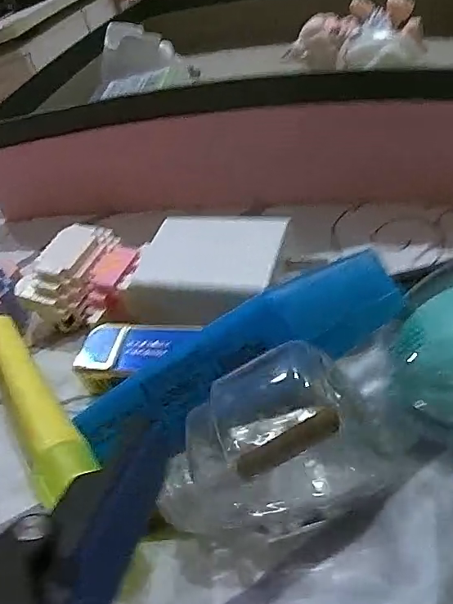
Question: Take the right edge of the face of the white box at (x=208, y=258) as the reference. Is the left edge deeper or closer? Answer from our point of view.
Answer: Deeper

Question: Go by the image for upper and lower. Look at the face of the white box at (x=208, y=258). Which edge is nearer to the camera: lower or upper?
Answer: Lower

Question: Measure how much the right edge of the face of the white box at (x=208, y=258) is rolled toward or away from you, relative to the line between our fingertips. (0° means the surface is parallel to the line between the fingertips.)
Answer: 6° toward

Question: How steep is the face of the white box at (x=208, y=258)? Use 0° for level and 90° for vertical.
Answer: 3°

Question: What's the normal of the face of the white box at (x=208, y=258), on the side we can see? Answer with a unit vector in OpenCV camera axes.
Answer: x=-0.21, y=-0.67, z=-0.71

